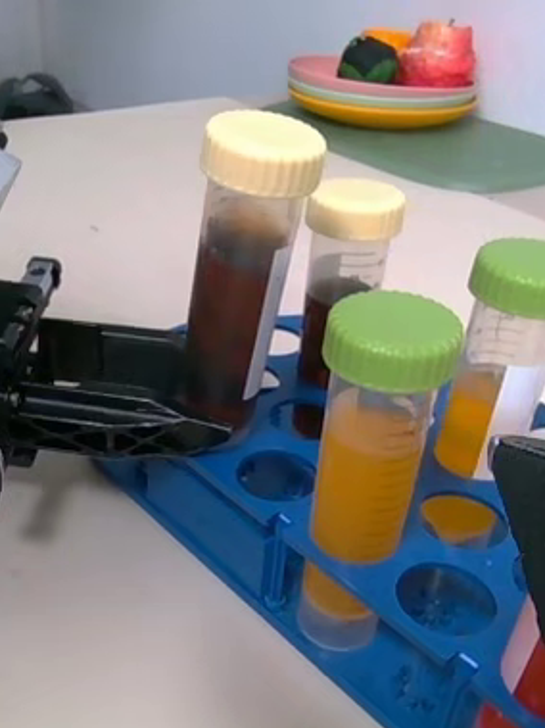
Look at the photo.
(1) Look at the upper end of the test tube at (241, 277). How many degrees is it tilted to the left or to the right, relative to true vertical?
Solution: to the right by 6°
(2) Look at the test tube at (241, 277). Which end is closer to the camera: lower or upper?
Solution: the upper end
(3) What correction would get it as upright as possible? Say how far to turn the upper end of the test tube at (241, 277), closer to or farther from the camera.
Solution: turn it farther from the camera by 2°
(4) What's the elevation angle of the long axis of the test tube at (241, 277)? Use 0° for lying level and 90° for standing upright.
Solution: 84°
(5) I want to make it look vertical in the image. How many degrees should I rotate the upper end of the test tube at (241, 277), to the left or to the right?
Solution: turn it to the left by 9°
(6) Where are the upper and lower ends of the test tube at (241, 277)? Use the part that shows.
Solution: (268, 112) and (216, 427)
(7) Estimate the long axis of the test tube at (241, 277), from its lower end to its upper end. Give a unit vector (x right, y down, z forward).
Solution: x=0.17, y=-0.83, z=-0.52
